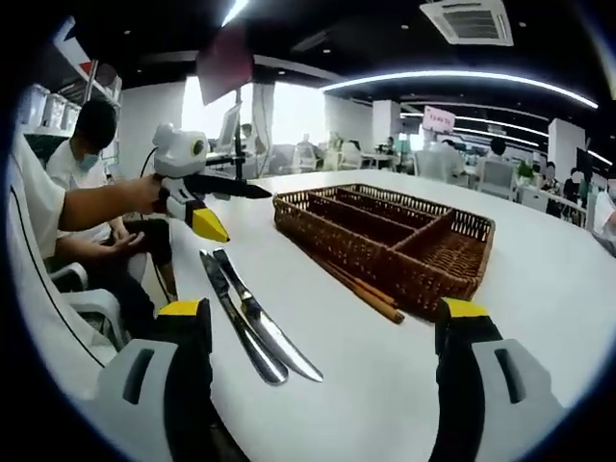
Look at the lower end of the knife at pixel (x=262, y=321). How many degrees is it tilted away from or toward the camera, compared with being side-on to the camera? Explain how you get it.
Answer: Ends: lower (x=317, y=385); upper (x=217, y=249)
Axis, upper to lower (right, down, forward): [0.60, 0.34, -0.73]
Result: toward the camera by 47 deg
